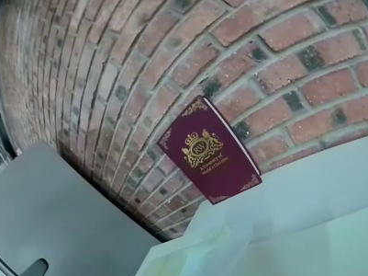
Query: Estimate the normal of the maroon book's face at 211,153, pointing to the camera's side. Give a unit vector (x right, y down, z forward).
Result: (-0.43, 0.28, -0.86)
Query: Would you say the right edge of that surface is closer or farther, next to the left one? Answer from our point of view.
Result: closer
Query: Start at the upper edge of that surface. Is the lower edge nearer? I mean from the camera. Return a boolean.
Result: false
